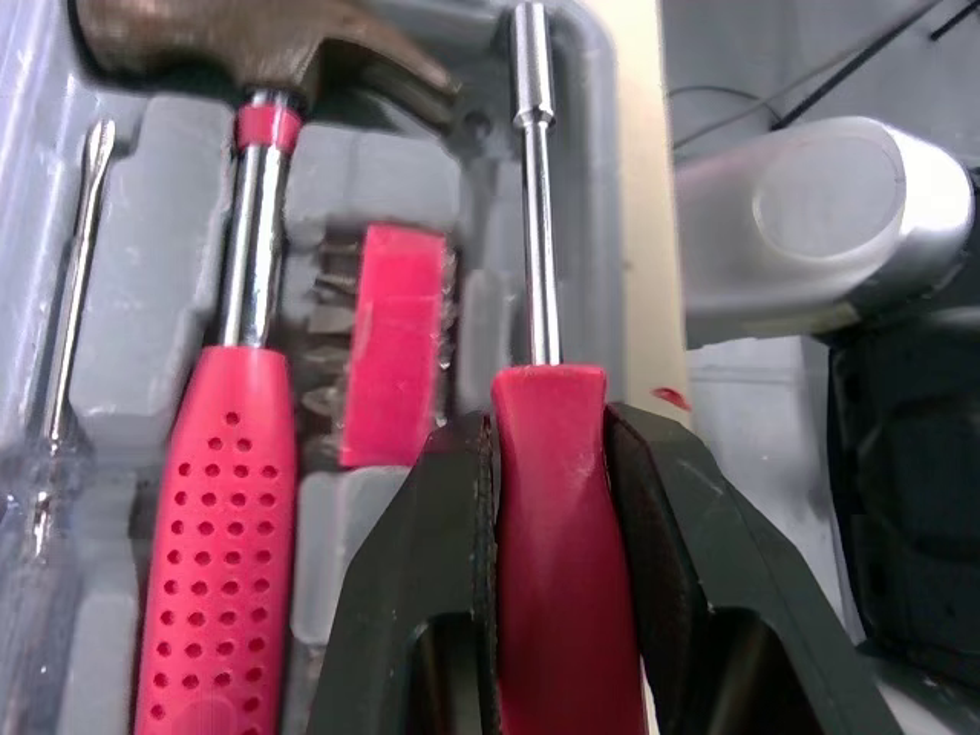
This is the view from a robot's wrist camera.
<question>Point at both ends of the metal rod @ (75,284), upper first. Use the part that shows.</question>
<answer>(102,118) and (48,449)</answer>
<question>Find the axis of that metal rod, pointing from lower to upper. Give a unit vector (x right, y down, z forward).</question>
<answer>x=-0.02, y=-0.97, z=0.25</answer>
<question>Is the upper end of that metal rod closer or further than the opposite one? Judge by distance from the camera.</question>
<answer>Further.</answer>
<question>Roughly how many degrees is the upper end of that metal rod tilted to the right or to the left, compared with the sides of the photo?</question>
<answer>Right by 9°.</answer>
